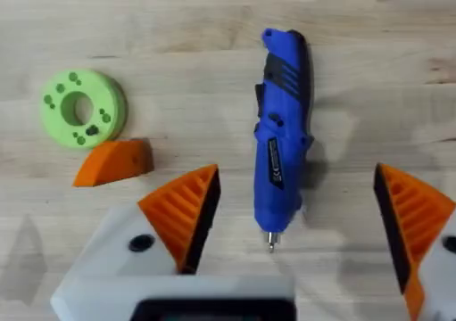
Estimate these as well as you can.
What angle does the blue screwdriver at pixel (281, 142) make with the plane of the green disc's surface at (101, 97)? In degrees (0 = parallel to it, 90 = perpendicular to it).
3°
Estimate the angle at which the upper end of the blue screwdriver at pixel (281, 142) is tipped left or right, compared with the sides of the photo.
6° right
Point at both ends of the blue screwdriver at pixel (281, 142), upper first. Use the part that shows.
(292, 30) and (269, 251)
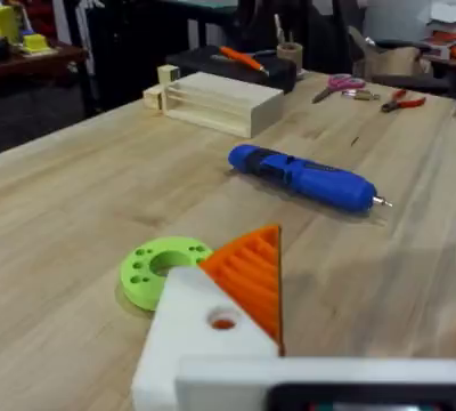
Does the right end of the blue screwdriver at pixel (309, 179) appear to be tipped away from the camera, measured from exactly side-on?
No
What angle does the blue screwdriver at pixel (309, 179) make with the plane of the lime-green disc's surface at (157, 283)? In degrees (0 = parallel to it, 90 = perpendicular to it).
1°
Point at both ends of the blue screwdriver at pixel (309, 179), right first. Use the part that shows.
(391, 206) and (230, 152)
